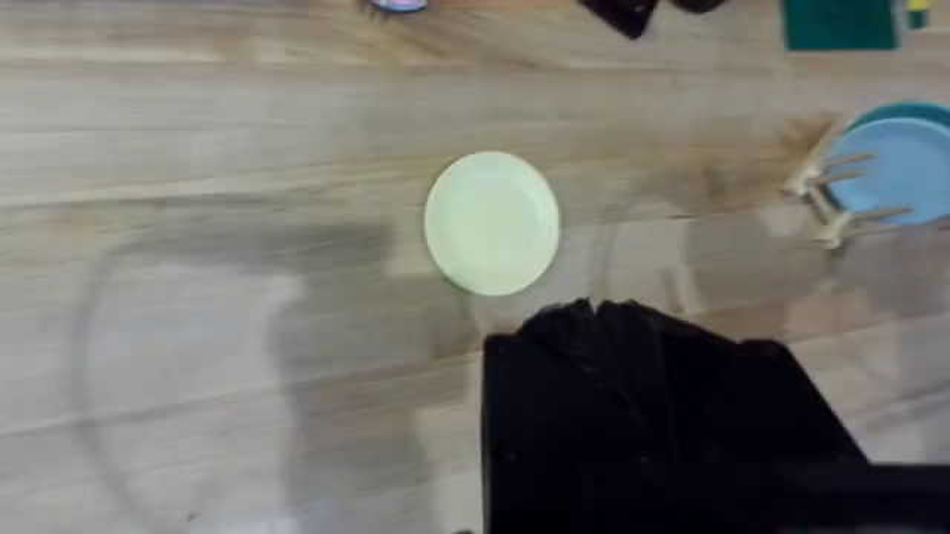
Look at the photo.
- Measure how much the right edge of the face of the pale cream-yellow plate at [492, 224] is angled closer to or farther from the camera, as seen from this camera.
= Farther from the camera by 20 degrees.
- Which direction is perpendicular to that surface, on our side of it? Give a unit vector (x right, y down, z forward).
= x=0.31, y=0.00, z=-0.95
